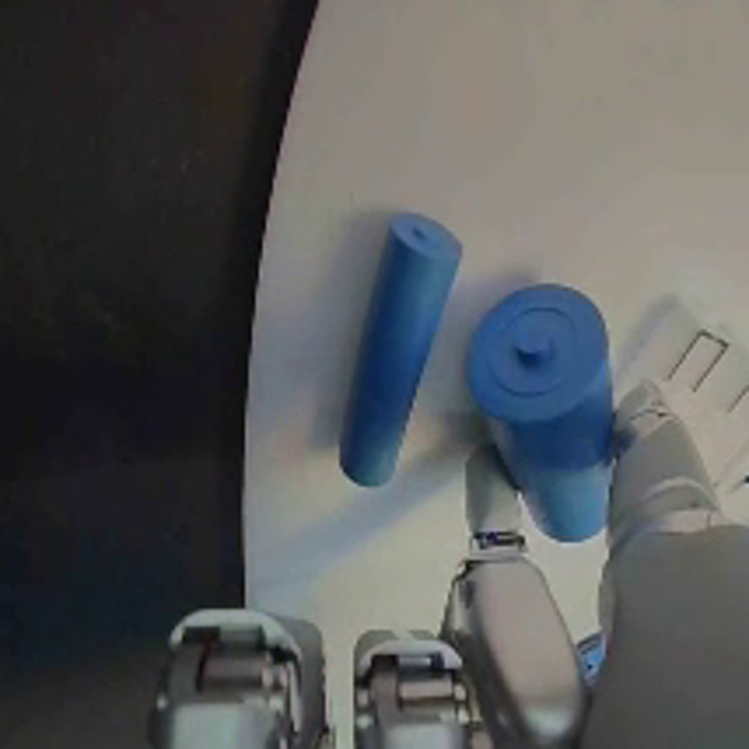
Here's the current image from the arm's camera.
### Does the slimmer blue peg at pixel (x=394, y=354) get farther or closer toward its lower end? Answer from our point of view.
farther

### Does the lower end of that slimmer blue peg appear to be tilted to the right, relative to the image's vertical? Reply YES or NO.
NO

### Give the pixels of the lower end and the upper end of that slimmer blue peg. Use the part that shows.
(x=359, y=485) and (x=437, y=225)

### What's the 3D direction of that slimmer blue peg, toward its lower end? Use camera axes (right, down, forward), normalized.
(-0.25, 0.77, 0.59)

